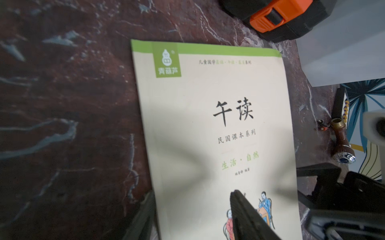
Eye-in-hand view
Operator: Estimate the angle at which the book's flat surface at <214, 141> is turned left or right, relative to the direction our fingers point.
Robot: right by 26°
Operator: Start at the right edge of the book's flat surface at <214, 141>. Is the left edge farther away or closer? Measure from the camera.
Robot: closer
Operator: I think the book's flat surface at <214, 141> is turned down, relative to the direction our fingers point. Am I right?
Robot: nope
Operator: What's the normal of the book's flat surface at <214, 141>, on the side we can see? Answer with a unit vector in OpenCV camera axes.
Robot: x=0.39, y=-0.06, z=-0.92
